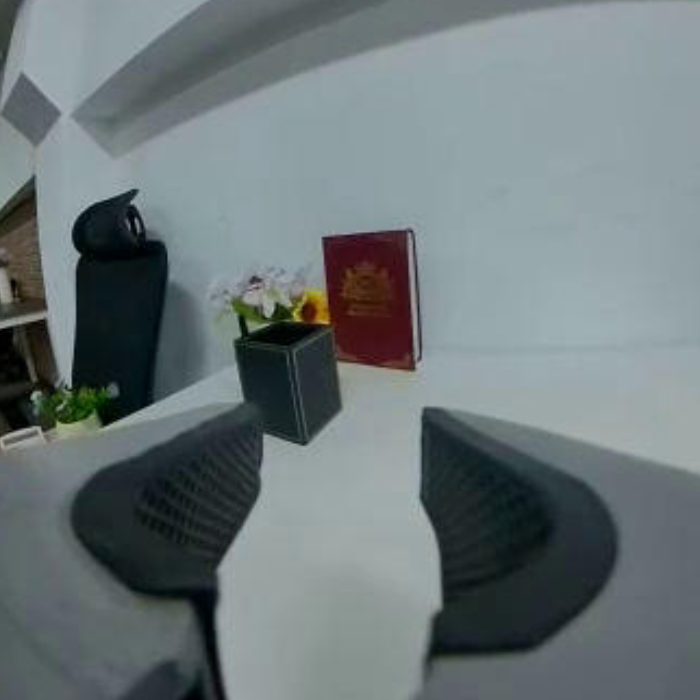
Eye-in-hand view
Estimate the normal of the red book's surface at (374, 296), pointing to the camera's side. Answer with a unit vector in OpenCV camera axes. [-0.52, 0.33, -0.79]
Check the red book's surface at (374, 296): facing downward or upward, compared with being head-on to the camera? Down
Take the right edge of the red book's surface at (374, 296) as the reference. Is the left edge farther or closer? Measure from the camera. Farther
